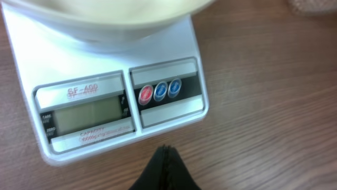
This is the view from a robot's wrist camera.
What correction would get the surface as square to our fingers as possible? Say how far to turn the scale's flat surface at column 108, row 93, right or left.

Turn it 22 deg left

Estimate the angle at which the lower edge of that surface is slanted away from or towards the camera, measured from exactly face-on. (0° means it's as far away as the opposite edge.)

0 deg

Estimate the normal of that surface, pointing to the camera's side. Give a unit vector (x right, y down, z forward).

x=0.34, y=0.01, z=-0.94

